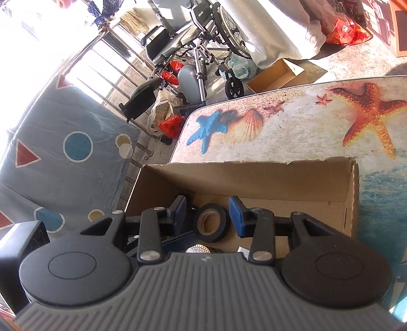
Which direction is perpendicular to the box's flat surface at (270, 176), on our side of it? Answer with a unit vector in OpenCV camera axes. x=-0.31, y=0.88, z=-0.36
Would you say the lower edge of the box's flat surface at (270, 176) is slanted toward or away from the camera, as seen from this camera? Away.
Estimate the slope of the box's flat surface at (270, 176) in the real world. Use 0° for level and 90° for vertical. 88°.
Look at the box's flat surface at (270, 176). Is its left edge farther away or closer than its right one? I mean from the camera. Farther away.
